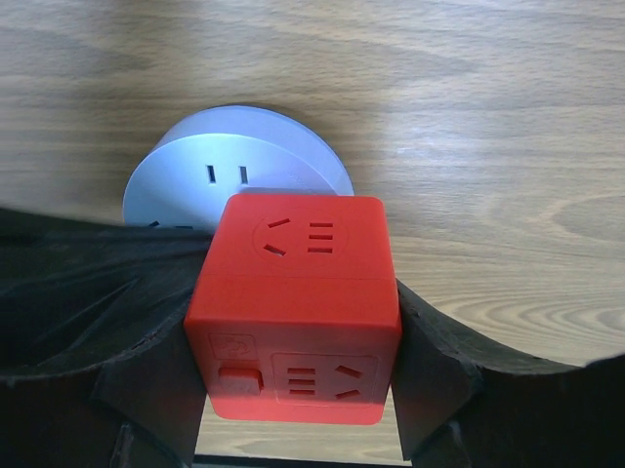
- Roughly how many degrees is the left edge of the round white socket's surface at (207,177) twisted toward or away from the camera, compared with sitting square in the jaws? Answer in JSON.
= {"direction": "away", "degrees": 2}
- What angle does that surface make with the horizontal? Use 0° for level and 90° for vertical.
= 2 degrees
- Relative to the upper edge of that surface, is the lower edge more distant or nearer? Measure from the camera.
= More distant
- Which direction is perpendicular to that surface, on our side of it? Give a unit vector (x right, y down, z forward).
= x=-0.04, y=0.58, z=-0.81
